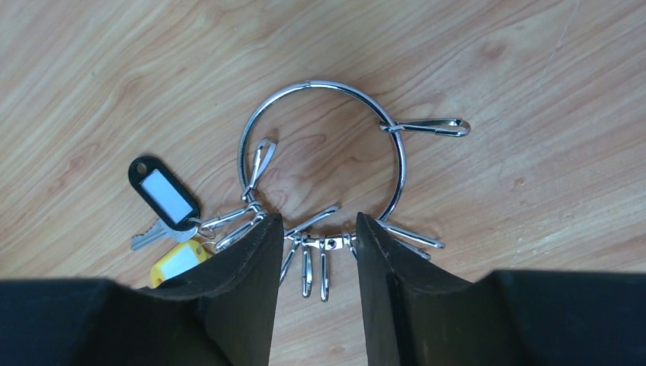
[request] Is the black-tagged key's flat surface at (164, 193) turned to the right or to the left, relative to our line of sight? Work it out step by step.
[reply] Normal (right, down, forward): x=-0.08, y=0.21, z=-0.97
Result: Left
